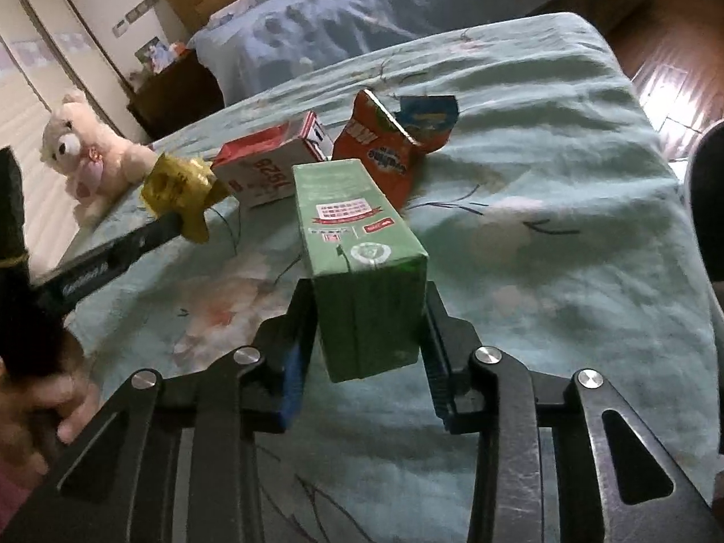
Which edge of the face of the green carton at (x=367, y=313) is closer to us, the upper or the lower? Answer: upper
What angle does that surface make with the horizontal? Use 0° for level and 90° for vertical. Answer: 73°
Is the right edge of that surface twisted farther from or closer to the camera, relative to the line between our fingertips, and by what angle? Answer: farther by 8°
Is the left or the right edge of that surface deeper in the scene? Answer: right
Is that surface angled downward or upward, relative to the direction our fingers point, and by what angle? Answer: down by 7°
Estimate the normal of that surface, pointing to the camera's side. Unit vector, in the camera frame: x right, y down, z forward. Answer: (0.15, 0.54, -0.83)
